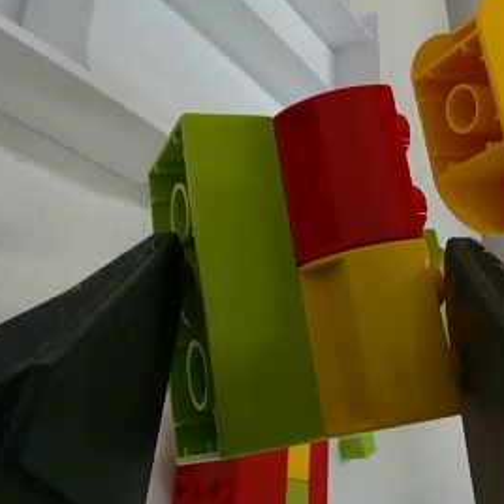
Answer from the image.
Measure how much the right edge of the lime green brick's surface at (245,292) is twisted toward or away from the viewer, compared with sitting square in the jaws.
17° away from the viewer
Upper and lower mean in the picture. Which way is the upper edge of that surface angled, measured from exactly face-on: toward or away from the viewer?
Away from the viewer
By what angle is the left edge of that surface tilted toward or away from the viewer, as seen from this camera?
9° toward the viewer
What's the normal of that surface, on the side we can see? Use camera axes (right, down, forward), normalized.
(0.16, -0.26, -0.95)
